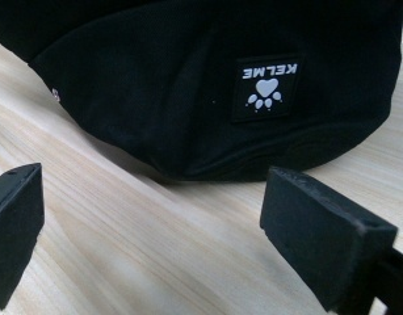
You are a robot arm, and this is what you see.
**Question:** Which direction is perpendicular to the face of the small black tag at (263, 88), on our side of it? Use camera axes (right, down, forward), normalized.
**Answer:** x=0.35, y=0.51, z=-0.79

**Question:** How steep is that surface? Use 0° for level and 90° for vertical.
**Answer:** 76 degrees

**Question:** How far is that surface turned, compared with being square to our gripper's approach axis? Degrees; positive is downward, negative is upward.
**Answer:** 13

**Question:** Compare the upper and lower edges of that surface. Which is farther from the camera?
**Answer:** lower

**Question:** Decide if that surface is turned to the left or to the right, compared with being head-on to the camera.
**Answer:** right

